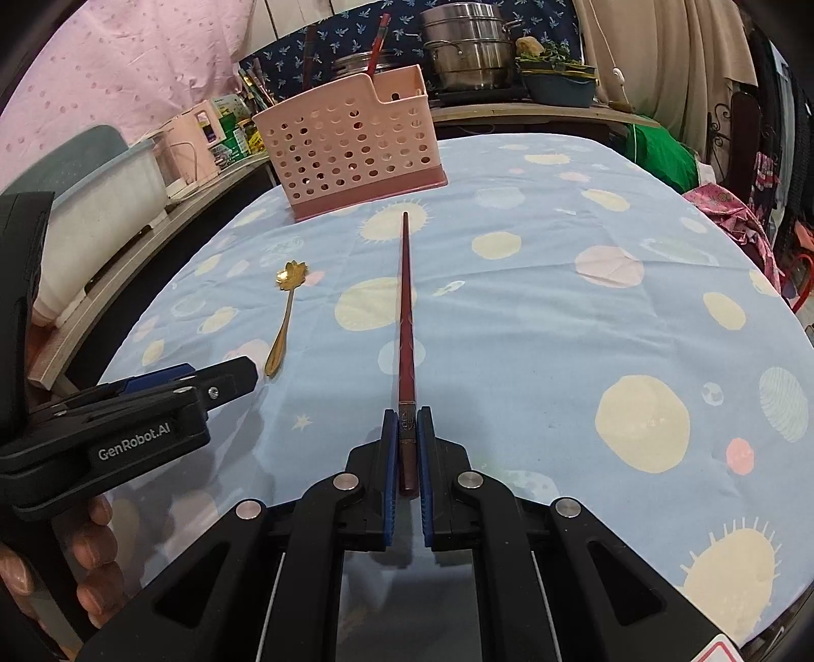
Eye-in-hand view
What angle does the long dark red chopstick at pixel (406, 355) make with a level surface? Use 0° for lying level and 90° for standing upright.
3 degrees

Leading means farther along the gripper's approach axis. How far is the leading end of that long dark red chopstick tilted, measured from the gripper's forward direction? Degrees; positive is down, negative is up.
-29

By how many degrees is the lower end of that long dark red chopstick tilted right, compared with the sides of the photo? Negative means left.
1

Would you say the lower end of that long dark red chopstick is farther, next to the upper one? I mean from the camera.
no

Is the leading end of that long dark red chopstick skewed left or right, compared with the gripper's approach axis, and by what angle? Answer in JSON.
{"direction": "left", "degrees": 1}

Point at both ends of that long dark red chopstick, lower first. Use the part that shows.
(408, 497) and (405, 212)

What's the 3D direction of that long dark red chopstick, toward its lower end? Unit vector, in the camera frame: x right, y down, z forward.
(0.01, 0.66, -0.75)

